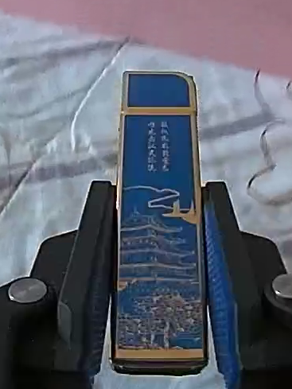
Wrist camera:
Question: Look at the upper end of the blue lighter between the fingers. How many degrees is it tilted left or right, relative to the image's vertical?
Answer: 1° left

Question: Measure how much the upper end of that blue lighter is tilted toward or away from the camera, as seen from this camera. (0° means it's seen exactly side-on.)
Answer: 30° away from the camera

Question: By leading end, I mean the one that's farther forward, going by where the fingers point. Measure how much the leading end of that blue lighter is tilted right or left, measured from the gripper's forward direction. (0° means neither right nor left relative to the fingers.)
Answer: 0°

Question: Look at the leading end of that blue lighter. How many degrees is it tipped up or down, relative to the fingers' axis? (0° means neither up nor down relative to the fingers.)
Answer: 31° up

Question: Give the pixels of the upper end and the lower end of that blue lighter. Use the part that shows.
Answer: column 157, row 70 and column 162, row 376

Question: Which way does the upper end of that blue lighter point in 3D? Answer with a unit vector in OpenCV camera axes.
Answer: [0.00, -0.86, 0.51]

